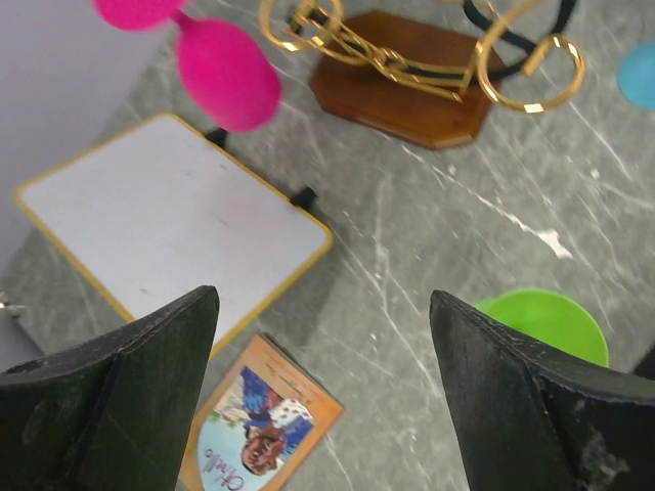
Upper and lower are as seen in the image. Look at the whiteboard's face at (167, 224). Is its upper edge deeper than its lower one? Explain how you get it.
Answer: Normal (right, down, forward): x=0.10, y=-0.57, z=-0.82
Result: Yes
